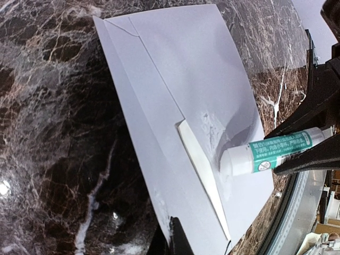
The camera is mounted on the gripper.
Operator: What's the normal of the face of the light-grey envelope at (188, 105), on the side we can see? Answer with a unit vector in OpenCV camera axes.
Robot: (0.57, -0.01, -0.82)
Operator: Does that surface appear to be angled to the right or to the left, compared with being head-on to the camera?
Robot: Right.
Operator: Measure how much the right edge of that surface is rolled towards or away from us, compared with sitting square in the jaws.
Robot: 34° away.
